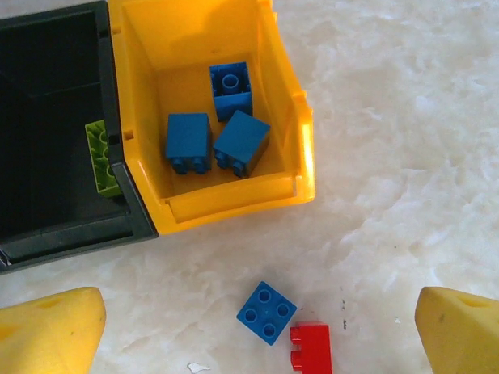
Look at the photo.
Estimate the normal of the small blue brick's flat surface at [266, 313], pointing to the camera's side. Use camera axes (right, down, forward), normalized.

(-0.02, -0.35, -0.94)

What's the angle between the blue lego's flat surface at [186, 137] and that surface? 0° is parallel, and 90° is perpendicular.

2°

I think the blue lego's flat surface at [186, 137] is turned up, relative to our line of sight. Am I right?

yes

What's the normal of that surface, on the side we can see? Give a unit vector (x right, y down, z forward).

(-0.03, -0.31, -0.95)

